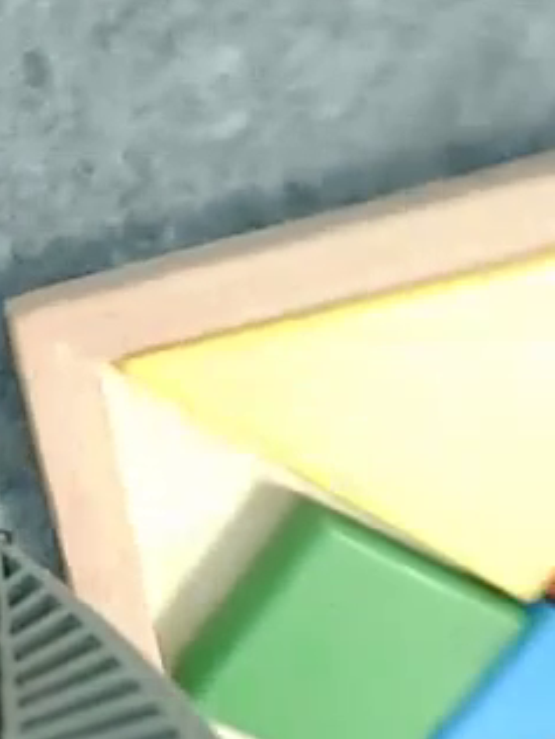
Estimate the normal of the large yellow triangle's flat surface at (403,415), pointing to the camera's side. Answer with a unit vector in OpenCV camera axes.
x=0.30, y=0.33, z=-0.90
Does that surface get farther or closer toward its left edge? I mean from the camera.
closer
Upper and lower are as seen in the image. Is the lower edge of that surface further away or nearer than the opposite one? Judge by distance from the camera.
further away
